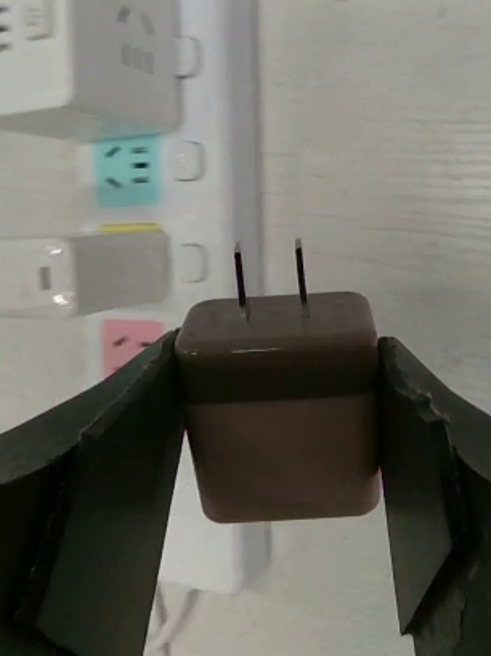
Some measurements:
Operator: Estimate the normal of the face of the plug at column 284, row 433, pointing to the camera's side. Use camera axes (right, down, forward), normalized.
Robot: (-0.11, 0.45, -0.89)
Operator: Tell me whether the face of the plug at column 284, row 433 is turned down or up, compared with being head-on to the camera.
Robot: down
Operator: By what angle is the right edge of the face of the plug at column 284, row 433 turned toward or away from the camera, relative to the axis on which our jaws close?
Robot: toward the camera by 1 degree
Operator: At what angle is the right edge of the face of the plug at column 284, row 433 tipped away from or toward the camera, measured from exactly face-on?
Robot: toward the camera by 3 degrees
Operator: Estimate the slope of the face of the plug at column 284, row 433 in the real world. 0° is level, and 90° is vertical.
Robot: 27 degrees
